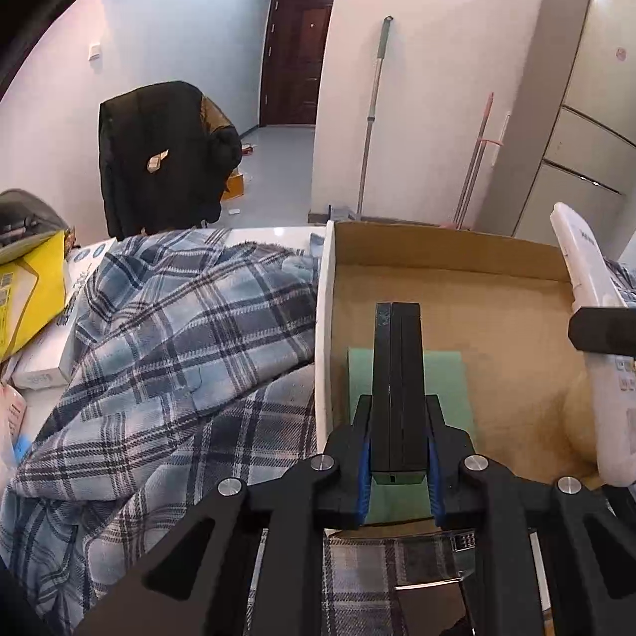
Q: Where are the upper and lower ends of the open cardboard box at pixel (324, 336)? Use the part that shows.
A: (331, 220) and (324, 452)
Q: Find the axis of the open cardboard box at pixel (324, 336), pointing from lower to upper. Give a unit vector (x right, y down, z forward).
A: (0.04, -0.78, 0.62)
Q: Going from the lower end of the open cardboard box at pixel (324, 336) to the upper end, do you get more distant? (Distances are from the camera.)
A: Yes
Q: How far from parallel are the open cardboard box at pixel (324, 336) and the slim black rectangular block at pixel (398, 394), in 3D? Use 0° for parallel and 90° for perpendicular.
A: 8°
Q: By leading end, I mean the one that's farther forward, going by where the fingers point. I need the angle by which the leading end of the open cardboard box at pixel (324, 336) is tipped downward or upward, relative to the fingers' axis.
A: 38° up
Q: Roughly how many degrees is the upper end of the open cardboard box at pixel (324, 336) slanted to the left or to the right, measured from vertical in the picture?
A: 2° right
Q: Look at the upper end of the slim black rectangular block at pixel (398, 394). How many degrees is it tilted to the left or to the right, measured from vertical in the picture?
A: 1° right
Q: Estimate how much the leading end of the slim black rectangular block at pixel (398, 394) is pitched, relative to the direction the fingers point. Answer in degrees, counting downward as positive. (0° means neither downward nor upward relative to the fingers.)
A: -37
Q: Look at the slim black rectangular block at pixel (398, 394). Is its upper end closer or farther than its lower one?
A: Farther
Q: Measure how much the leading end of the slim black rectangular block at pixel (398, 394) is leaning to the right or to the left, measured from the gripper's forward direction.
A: 2° right
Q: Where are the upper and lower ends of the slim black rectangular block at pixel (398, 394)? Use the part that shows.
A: (400, 302) and (396, 485)
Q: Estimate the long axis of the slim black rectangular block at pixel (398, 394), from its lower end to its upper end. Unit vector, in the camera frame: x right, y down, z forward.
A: (0.18, -0.77, 0.61)
